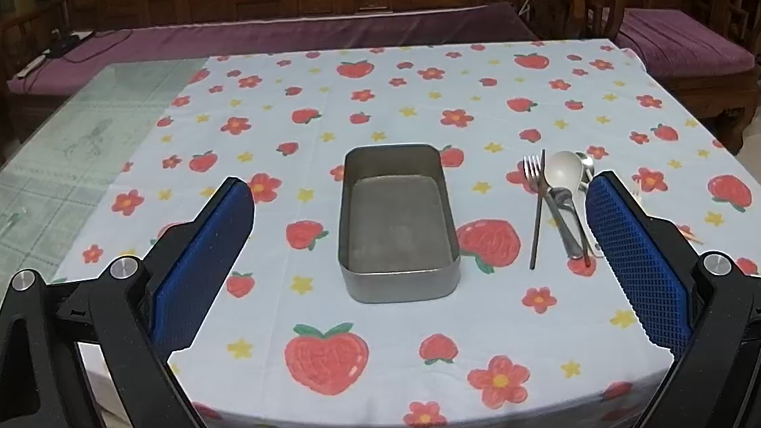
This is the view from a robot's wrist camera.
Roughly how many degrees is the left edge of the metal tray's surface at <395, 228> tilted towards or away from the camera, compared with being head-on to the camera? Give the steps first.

Normal (right, down, forward): x=-0.07, y=-0.69, z=-0.72
Result: Away by 4 degrees.

